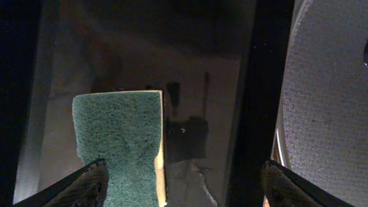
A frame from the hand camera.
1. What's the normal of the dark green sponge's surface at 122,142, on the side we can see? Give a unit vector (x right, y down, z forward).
(0.08, -0.01, -1.00)
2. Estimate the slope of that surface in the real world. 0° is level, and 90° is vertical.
4°
